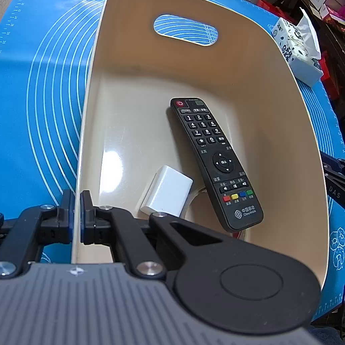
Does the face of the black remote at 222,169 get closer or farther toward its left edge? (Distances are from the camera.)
closer
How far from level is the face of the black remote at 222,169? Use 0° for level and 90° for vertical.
14°
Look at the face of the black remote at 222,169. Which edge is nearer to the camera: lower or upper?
the lower edge
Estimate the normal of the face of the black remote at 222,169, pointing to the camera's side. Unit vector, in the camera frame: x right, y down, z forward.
[0.30, -0.52, -0.80]
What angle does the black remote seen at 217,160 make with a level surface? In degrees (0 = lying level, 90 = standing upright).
13°
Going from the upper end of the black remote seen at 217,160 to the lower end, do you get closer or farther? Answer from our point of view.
closer
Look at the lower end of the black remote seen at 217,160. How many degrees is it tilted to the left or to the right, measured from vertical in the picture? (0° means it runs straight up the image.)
to the right by 24°
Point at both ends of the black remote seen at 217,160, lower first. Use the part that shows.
245,230 and 182,92
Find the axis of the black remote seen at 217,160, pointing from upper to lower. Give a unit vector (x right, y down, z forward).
[0.31, 0.85, -0.43]
